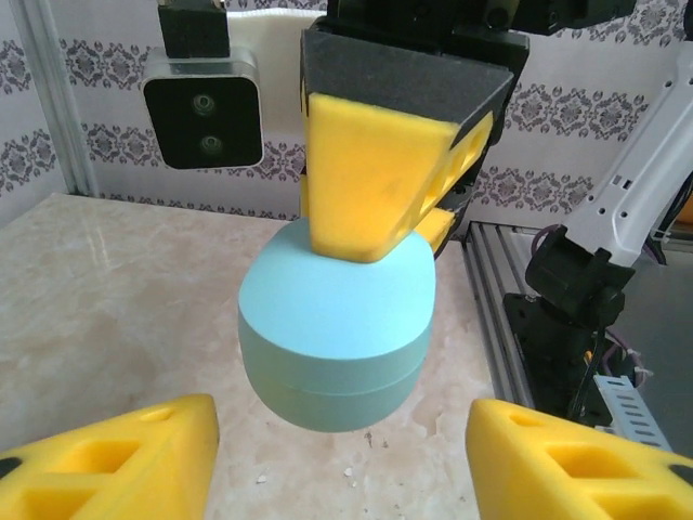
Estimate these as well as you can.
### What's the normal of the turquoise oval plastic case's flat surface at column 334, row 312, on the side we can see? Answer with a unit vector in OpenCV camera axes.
[0.05, -0.79, -0.61]

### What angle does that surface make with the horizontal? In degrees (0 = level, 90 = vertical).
4°.

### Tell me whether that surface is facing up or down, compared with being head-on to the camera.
Up.

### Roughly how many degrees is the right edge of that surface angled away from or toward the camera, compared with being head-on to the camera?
Away by 3°.

